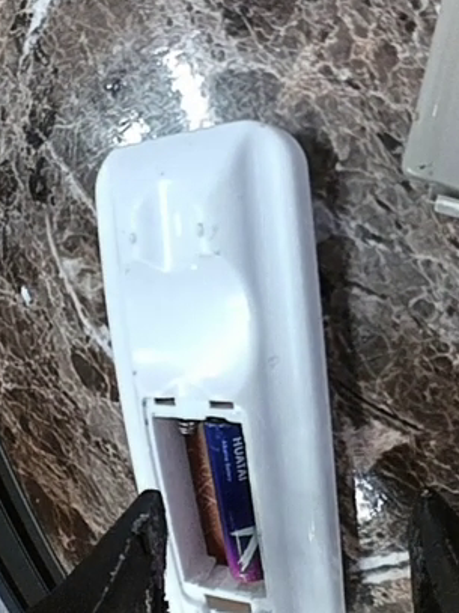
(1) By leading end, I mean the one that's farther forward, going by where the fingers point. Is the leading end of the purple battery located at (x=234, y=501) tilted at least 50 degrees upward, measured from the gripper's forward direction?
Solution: yes
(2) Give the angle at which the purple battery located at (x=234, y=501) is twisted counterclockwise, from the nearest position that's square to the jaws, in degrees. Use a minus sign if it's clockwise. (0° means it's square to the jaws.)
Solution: 6
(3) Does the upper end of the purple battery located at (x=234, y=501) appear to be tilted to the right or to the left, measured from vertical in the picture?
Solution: left
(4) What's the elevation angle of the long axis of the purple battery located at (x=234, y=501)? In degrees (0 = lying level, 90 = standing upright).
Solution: 0 degrees
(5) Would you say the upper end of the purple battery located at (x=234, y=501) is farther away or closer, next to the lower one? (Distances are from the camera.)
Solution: closer
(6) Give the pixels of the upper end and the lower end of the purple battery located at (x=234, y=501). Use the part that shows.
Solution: (x=221, y=420) and (x=248, y=582)
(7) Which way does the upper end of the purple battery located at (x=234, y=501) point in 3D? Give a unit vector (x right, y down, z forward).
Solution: (-0.12, -0.98, -0.13)
